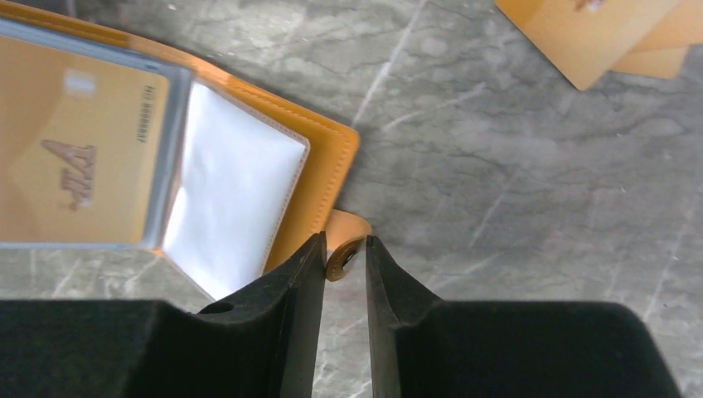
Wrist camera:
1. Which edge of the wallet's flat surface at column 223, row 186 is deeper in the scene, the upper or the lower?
The lower edge
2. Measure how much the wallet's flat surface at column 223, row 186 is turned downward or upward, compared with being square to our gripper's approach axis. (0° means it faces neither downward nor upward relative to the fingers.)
Upward by 39 degrees
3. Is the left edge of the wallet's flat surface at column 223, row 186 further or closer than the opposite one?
Further
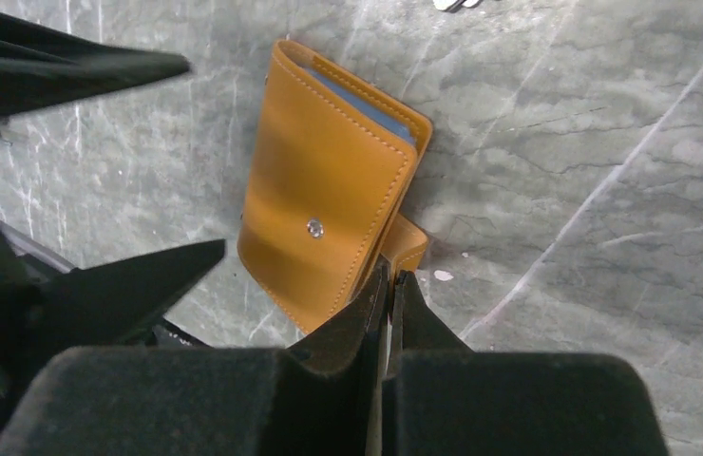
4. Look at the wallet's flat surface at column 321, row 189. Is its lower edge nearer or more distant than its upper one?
More distant
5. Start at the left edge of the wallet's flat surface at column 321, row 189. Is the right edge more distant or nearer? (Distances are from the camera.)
Nearer
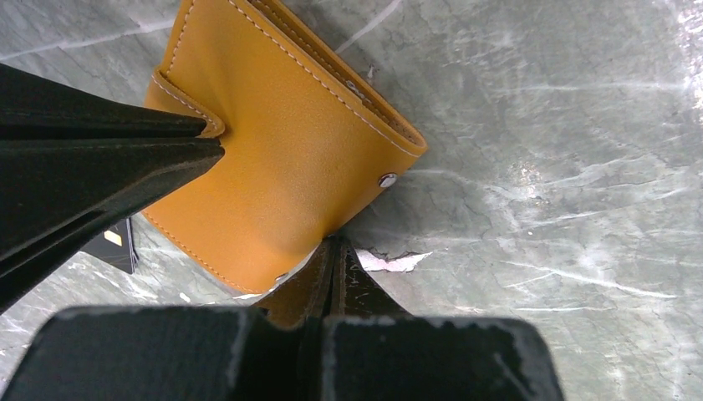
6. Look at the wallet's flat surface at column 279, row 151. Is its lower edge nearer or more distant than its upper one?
More distant
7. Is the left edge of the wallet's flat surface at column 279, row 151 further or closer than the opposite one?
Further
